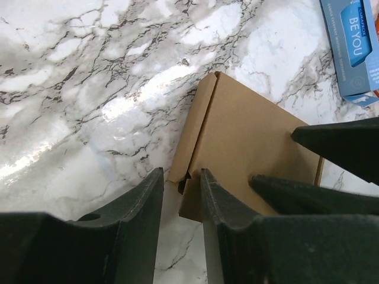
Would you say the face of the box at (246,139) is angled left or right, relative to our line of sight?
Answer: right
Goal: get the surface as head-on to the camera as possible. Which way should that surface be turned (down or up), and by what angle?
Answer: turn it 7 degrees down
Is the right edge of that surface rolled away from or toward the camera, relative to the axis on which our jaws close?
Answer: away from the camera
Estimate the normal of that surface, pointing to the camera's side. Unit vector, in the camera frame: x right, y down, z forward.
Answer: x=0.44, y=-0.08, z=-0.90
